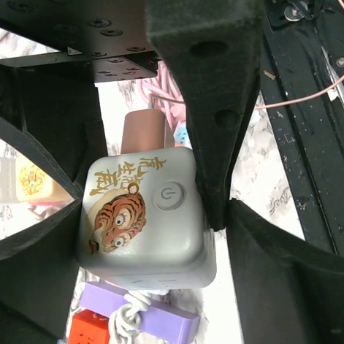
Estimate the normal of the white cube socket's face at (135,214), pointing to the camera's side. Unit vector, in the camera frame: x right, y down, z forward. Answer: (-0.23, -0.51, -0.83)
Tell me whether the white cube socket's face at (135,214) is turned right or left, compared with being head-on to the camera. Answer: left
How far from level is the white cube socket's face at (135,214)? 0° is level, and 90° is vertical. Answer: 22°
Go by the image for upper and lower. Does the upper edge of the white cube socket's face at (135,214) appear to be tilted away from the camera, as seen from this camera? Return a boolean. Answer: true
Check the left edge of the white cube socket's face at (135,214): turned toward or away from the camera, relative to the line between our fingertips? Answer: away
